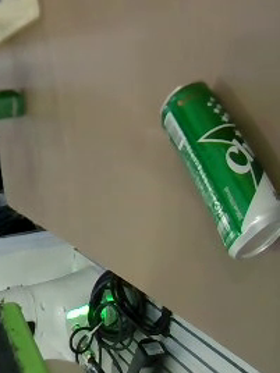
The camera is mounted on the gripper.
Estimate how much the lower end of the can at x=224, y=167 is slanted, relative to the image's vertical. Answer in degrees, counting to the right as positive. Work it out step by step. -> Ends: lower x=263, y=250; upper x=178, y=87
Result: 27
